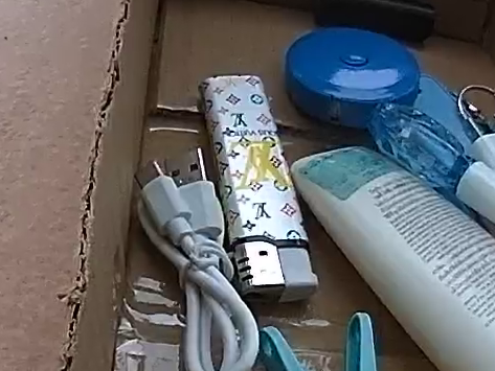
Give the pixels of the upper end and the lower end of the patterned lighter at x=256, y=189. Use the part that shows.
x=228, y=73 and x=281, y=305
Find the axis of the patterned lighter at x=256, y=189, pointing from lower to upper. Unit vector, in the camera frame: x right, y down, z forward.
[-0.18, -0.81, 0.56]
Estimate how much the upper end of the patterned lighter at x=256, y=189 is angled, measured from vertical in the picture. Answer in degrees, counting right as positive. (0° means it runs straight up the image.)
-13
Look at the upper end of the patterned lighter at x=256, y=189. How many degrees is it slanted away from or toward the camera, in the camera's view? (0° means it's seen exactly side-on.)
35 degrees away
